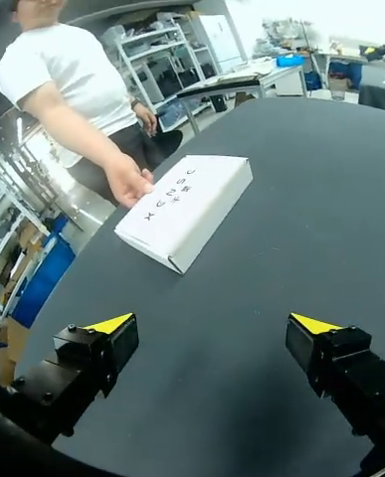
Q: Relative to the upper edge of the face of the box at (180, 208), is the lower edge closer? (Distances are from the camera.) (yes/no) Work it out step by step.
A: Normal (right, down, forward): [-0.40, -0.59, -0.70]
Result: yes
